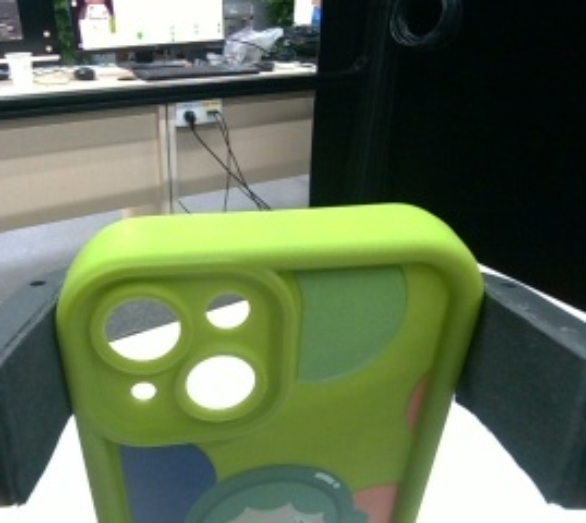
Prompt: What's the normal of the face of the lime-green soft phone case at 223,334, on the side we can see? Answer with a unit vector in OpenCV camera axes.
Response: x=0.22, y=0.37, z=-0.90

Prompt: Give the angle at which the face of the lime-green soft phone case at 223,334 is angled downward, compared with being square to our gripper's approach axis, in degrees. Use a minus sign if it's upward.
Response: 5

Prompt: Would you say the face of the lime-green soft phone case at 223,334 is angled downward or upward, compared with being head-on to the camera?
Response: down

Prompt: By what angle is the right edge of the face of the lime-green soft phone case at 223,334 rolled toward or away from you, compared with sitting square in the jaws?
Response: away by 5°

